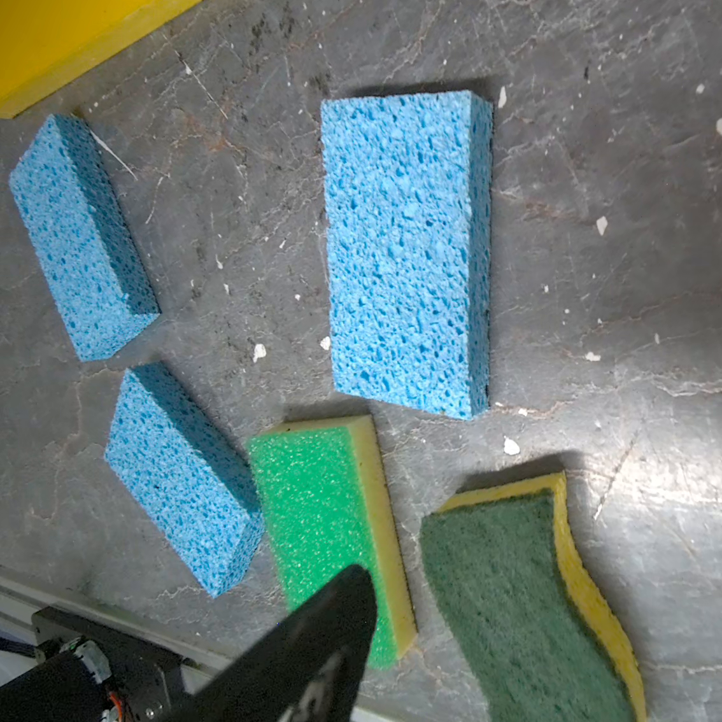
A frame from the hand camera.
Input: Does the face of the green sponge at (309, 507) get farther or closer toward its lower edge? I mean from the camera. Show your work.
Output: Normal (right, down, forward): [-0.71, 0.18, -0.68]
Result: Farther
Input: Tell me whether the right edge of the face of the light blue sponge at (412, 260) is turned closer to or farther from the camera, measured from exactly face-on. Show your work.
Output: Normal (right, down, forward): [-0.73, 0.19, -0.66]
Result: Closer
